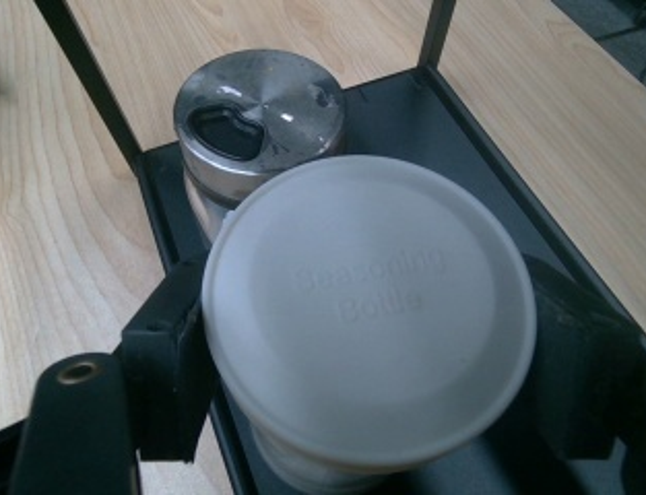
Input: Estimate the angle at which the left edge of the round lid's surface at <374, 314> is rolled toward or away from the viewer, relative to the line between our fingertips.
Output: toward by 3 degrees
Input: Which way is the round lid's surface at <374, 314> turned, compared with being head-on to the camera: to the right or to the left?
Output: right
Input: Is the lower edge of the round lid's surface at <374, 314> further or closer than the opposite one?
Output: closer
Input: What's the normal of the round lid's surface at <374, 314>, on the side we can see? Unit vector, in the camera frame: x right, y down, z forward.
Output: (0.08, -0.55, -0.83)
